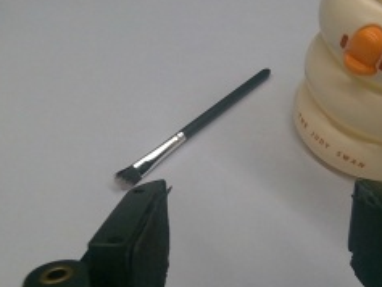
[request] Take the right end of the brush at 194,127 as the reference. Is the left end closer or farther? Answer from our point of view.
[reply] closer
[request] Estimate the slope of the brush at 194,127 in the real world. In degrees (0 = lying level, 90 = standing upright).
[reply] 2°
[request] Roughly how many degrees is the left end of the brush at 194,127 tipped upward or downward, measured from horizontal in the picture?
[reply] 38° downward
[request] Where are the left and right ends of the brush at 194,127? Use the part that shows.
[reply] 120,185 and 269,70
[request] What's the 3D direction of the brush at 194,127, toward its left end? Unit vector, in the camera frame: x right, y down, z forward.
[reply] x=-0.69, y=0.55, z=-0.48
